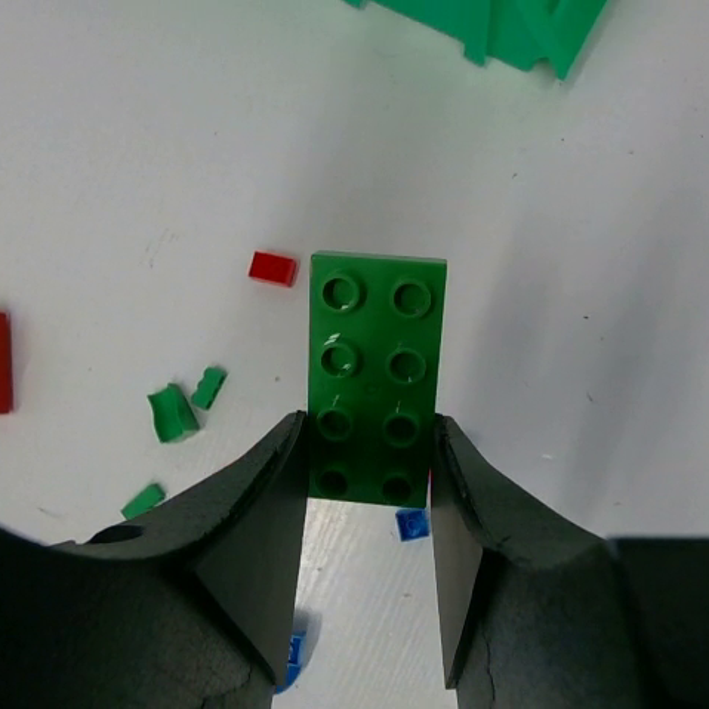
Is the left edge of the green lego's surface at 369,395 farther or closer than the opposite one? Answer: Farther.
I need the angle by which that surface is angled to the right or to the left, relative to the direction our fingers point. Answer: 7° to the left.
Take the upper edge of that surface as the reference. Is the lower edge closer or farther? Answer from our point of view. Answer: Farther.
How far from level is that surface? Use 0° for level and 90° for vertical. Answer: 21°.
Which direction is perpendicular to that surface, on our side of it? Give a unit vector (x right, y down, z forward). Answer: x=-0.17, y=0.23, z=-0.96
